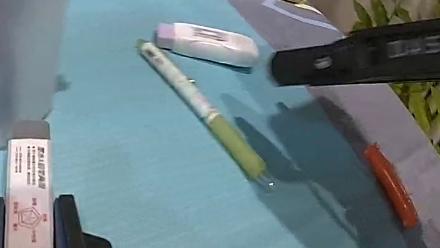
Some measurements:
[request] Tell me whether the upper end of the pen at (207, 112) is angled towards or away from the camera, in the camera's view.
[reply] away from the camera
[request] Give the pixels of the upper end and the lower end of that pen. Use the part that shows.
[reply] (138, 40) and (271, 188)
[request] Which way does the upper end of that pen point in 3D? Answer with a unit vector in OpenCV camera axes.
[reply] x=-0.64, y=-0.69, z=0.34
